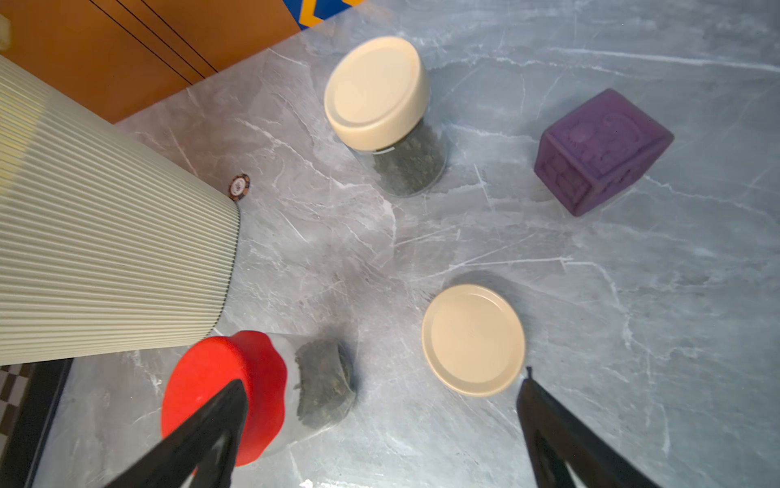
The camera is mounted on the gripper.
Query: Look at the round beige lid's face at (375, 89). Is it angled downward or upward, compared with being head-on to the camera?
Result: Up.
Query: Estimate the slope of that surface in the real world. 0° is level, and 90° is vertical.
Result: 1°.
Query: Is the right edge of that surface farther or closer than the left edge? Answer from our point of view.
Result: Closer.
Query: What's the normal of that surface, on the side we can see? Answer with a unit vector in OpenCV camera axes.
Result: [-0.36, -0.26, -0.90]
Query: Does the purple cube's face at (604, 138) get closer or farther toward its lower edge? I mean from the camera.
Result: Closer.
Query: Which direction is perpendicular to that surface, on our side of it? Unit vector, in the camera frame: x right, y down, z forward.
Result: [-0.33, -0.28, -0.90]
